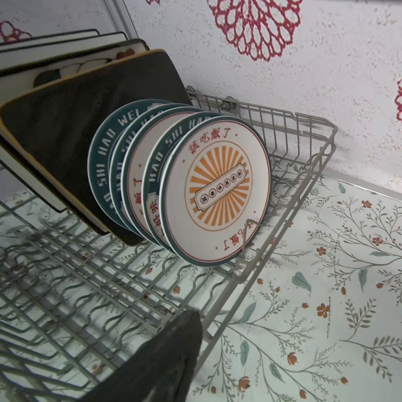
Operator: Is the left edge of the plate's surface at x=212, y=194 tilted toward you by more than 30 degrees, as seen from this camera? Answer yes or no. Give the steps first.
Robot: Normal (right, down, forward): (0.64, 0.20, -0.74)
Result: yes
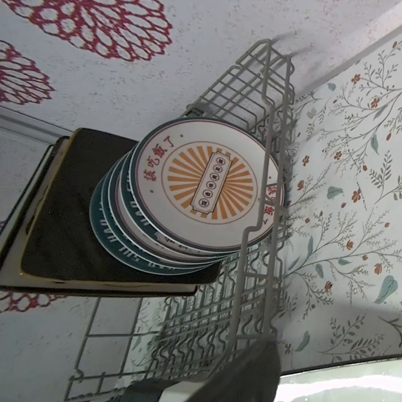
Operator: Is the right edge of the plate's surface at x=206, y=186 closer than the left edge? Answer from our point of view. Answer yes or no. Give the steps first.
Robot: Normal (right, down, forward): (0.30, -0.33, -0.90)
Result: no
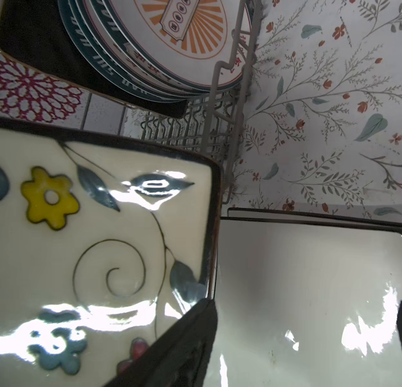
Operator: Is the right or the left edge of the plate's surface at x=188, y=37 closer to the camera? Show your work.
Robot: Normal (right, down, forward): (0.36, -0.04, -0.93)
Result: left
